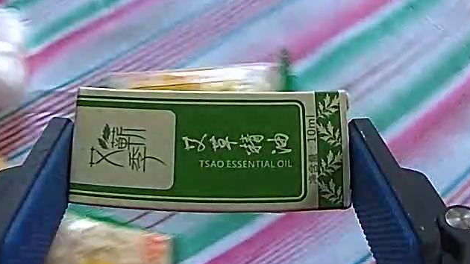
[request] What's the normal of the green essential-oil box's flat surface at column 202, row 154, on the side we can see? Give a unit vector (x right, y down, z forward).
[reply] x=0.01, y=-0.19, z=-0.98
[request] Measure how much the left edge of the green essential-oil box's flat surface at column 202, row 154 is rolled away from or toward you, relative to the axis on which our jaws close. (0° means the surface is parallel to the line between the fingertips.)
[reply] Away from me by 3 degrees.
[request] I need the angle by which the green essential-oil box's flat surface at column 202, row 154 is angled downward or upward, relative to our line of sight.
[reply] Upward by 8 degrees.
